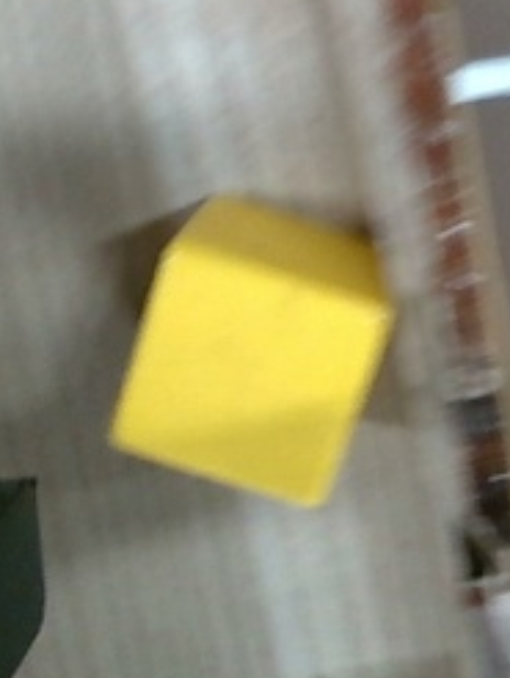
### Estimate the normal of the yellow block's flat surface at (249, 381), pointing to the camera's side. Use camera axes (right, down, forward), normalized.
(-0.20, 0.38, -0.91)

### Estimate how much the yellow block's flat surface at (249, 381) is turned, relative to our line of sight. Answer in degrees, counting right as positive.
-13

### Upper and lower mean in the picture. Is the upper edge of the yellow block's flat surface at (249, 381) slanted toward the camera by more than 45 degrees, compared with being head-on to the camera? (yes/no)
no

